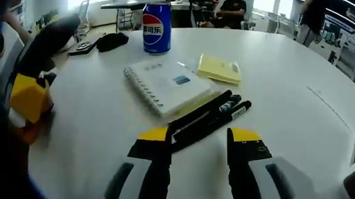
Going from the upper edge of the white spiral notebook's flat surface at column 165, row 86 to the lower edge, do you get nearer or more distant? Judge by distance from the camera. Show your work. Normal (right, down, forward): x=0.04, y=-0.70, z=-0.71
Result: nearer
